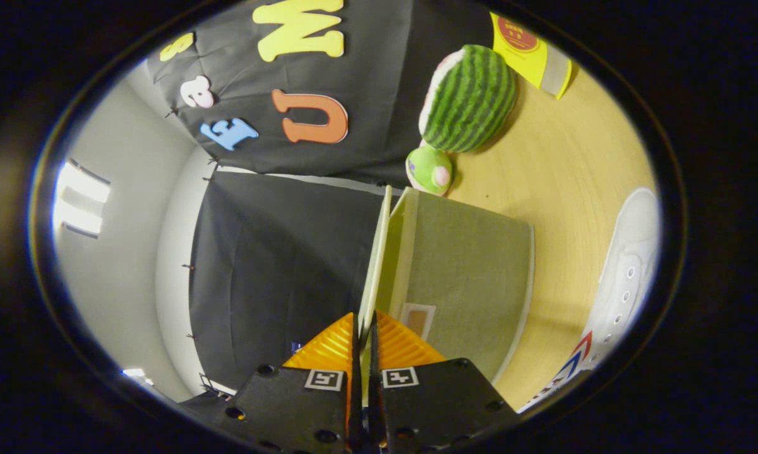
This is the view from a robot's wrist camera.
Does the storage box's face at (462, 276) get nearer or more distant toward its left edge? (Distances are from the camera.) nearer
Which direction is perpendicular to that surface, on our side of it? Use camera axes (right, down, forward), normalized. [0.20, -0.23, -0.95]
